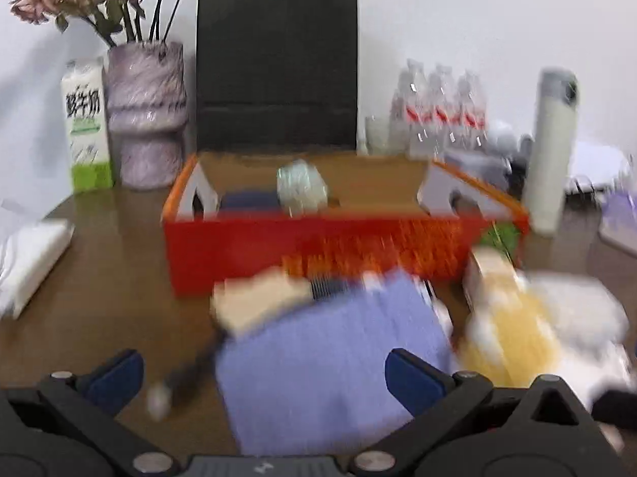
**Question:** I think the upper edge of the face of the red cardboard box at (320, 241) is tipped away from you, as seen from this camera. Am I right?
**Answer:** nope

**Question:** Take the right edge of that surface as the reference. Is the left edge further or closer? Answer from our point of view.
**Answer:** closer

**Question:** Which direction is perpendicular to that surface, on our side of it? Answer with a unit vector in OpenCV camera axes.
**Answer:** [0.20, 0.46, -0.87]

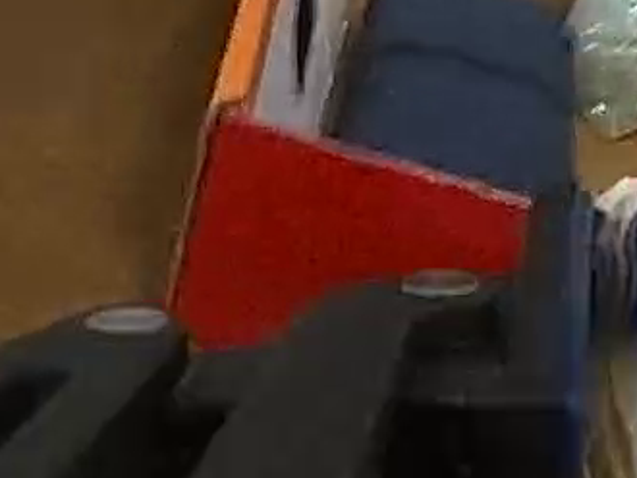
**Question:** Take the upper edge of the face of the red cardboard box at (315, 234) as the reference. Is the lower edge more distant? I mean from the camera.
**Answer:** yep

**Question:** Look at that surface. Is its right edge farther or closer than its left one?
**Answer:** closer

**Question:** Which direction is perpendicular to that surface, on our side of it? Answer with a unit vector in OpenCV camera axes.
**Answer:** [-0.14, 0.59, -0.80]

